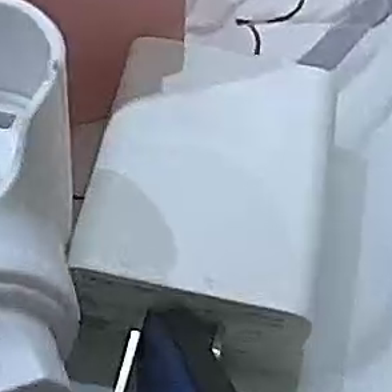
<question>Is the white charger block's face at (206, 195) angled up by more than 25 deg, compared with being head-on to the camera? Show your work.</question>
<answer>Normal (right, down, forward): [0.09, -0.57, -0.82]
Result: yes</answer>
